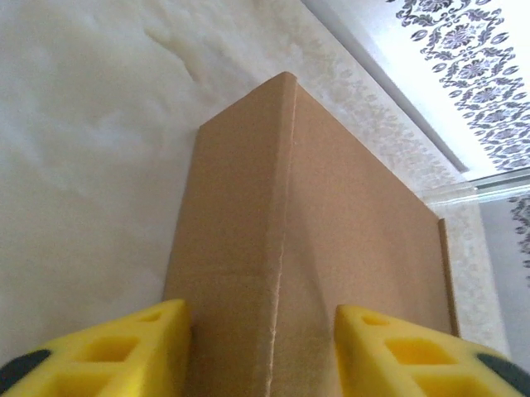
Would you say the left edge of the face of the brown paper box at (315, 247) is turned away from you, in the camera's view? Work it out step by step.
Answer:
Normal (right, down, forward): (0.73, -0.22, -0.64)
Result: Nope.
